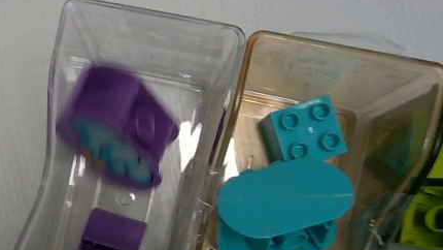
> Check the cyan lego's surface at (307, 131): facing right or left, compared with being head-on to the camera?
right
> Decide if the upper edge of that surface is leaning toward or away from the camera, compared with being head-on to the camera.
away
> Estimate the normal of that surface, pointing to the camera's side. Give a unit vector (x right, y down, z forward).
(0.11, -0.21, -0.97)
